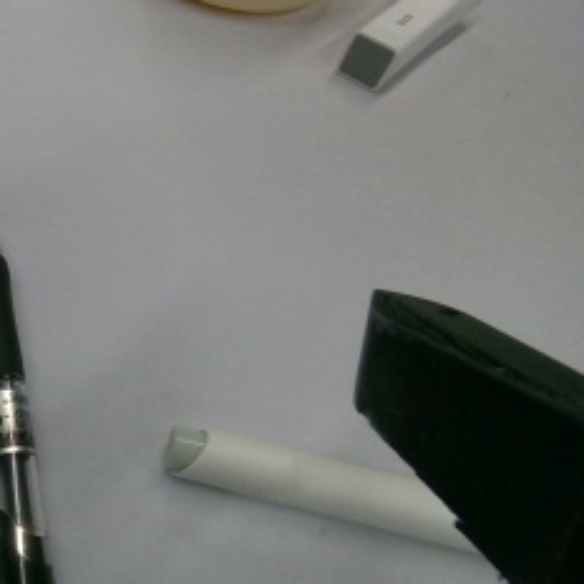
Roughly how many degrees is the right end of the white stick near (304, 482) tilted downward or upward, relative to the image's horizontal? down by 14 degrees
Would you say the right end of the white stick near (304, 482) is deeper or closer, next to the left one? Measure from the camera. deeper
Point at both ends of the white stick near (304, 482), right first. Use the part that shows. (478, 526) and (165, 446)
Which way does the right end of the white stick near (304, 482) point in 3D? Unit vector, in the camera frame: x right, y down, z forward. x=0.92, y=0.23, z=0.32
